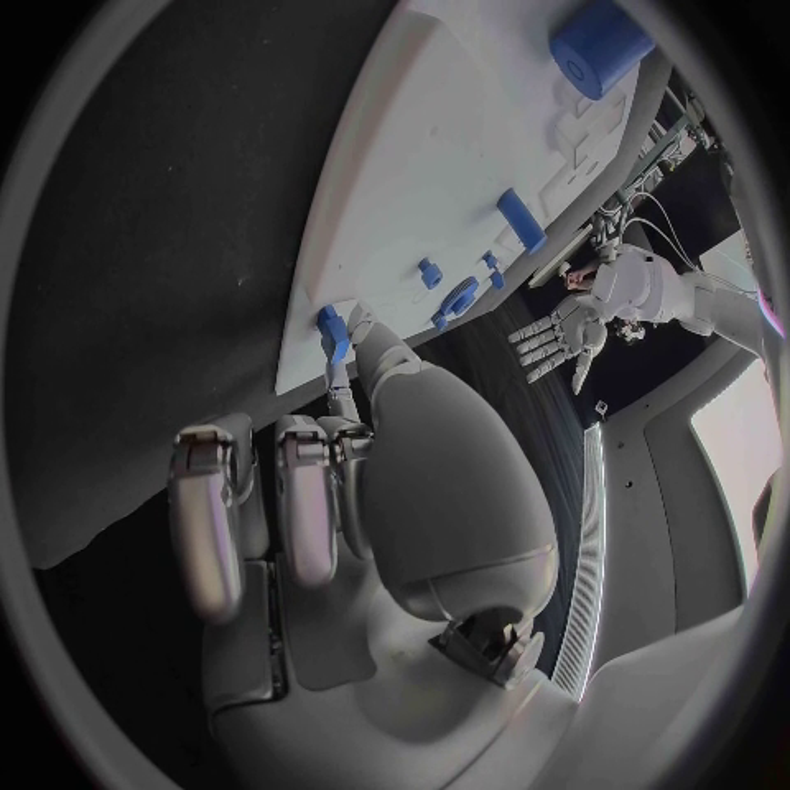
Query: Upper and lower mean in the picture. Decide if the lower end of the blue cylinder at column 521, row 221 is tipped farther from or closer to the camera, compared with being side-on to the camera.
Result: Closer to the camera
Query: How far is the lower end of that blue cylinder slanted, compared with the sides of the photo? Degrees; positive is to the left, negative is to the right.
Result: -36
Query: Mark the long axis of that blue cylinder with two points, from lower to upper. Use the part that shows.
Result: column 540, row 248 and column 502, row 195
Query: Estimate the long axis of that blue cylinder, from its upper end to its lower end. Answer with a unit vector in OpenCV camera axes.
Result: x=0.50, y=0.86, z=-0.14
